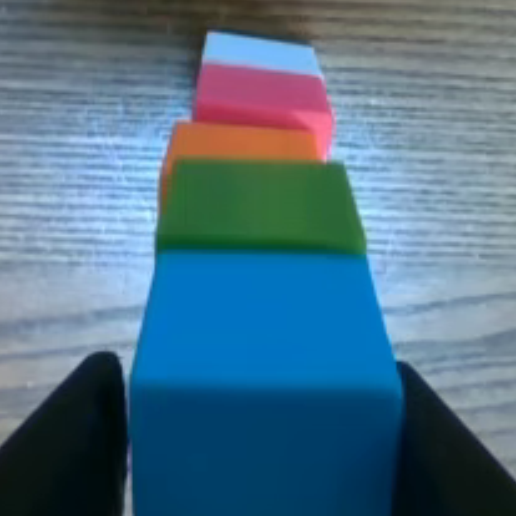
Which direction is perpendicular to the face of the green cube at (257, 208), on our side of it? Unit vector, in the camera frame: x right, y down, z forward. x=0.06, y=-0.86, z=-0.51
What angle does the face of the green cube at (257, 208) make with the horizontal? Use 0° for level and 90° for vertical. 86 degrees
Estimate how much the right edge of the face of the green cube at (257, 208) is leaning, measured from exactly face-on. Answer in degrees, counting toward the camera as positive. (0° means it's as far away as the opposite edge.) -7
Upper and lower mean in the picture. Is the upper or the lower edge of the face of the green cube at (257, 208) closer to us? Lower
